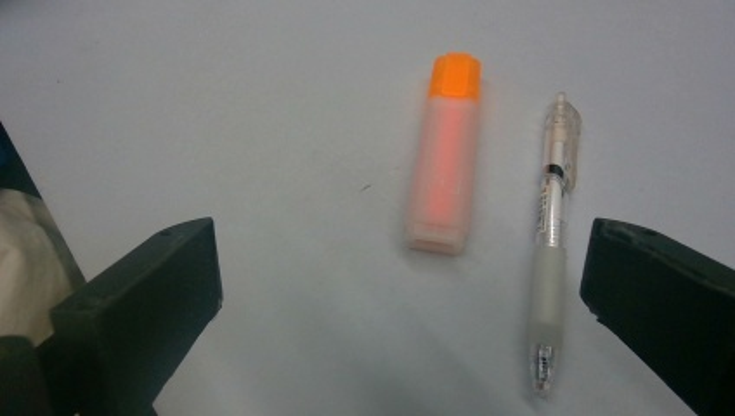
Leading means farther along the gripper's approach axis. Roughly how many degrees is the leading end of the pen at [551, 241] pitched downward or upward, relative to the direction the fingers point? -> 40 deg up
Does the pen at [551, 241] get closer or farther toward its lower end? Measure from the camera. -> Closer
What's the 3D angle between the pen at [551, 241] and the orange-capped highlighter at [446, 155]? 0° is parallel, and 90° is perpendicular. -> 7 deg
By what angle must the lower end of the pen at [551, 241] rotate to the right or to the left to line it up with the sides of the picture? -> Turn it 5 deg right
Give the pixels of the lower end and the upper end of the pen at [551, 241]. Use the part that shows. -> [537, 395] and [564, 92]
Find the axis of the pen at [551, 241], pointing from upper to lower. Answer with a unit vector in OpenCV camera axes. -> x=-0.32, y=0.81, z=-0.50
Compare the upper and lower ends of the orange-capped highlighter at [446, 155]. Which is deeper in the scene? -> Upper
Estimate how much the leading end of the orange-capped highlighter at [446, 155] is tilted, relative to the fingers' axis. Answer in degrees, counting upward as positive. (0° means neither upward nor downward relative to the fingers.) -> 42
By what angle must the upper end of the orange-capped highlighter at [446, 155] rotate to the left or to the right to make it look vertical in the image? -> Turn it 7 deg left
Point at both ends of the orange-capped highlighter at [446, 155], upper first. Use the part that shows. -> [458, 53] and [434, 250]
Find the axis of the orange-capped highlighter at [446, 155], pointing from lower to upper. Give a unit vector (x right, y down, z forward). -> x=0.20, y=-0.85, z=0.49
